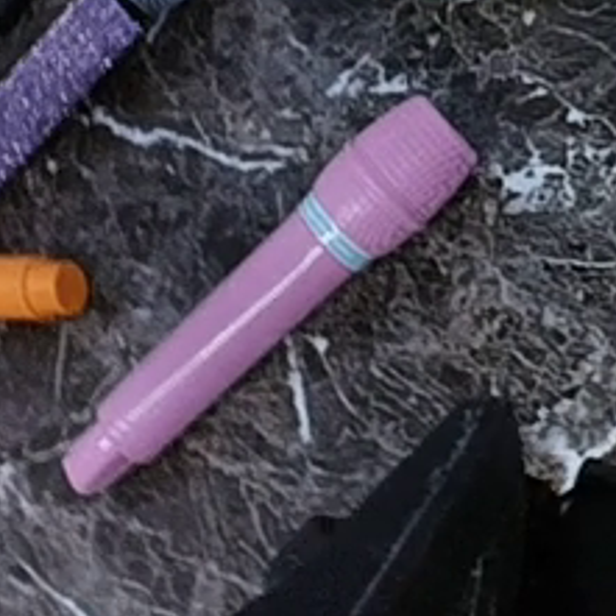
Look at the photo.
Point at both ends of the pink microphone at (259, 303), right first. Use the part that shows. (448, 124) and (74, 486)
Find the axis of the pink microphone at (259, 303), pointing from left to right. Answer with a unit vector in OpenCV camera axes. (0.70, -0.65, -0.29)
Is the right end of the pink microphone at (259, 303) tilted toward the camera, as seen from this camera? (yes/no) Yes
